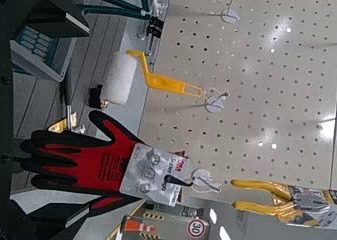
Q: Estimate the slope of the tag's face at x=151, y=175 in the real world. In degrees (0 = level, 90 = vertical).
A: 11°
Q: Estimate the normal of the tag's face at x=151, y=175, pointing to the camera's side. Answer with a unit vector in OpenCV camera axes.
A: (0.10, -0.04, -0.99)
